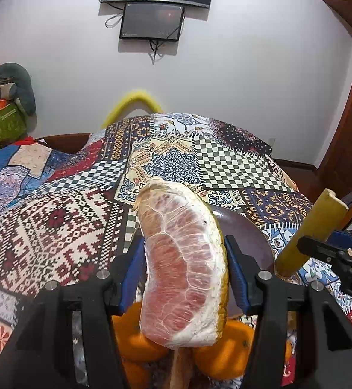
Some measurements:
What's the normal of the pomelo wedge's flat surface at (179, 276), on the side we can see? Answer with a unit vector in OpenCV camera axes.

x=-0.42, y=-0.34, z=-0.84

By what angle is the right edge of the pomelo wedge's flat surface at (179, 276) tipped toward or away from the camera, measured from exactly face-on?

Toward by 24°.

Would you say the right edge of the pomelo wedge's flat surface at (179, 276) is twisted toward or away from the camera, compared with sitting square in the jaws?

Toward.

